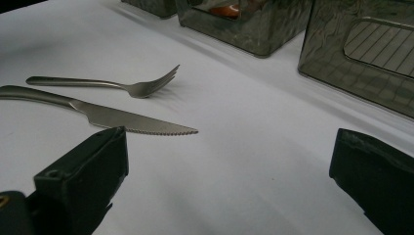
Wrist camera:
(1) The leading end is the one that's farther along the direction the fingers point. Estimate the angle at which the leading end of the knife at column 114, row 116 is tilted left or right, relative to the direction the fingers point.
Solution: 70° left
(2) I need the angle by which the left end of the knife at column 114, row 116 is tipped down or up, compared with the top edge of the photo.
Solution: 15° up
